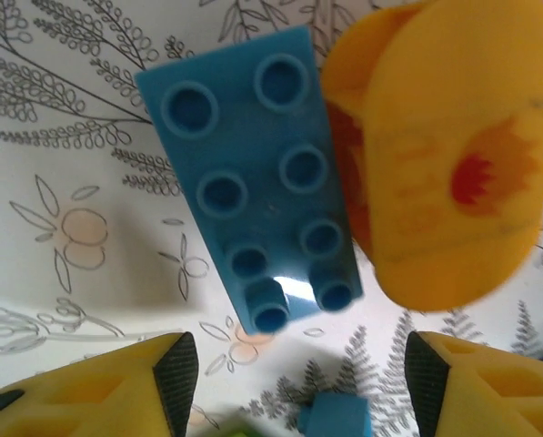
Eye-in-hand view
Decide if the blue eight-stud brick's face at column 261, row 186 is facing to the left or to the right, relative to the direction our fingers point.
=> right
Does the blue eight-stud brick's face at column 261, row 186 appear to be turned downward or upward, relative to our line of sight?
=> down
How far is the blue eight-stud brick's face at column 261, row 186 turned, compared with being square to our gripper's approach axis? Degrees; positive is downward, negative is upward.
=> 0
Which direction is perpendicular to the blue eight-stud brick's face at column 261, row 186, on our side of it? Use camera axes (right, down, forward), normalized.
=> x=0.10, y=0.43, z=-0.90
